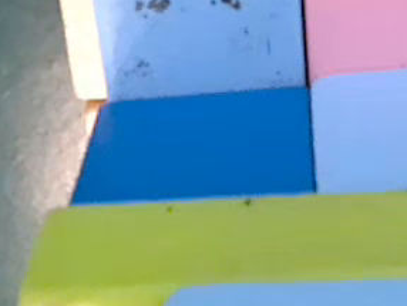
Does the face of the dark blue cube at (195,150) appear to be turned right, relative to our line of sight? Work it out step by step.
Normal (right, down, forward): [-0.12, -0.84, -0.53]
Result: Nope.
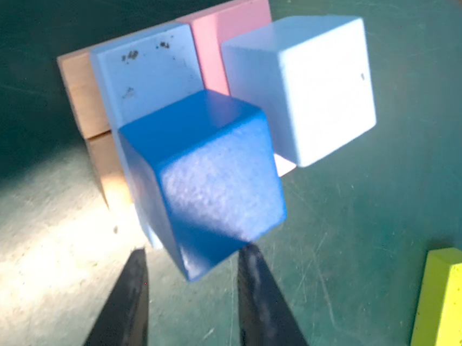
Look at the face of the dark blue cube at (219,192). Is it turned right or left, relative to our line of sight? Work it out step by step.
Normal (right, down, forward): [0.51, 0.30, -0.81]
Result: Right.
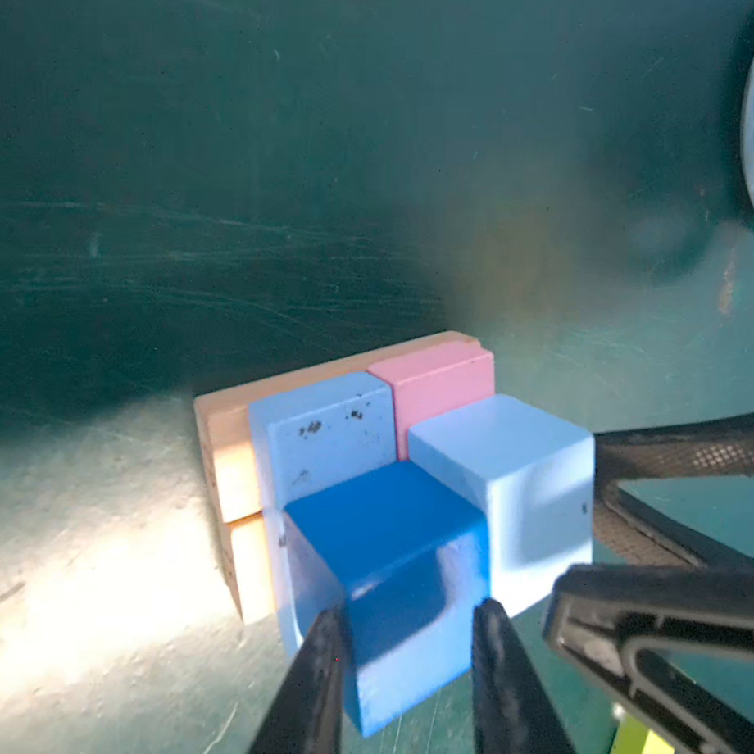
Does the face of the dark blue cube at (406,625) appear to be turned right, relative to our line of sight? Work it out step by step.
Normal (right, down, forward): [0.47, 0.24, -0.85]
Result: Yep.
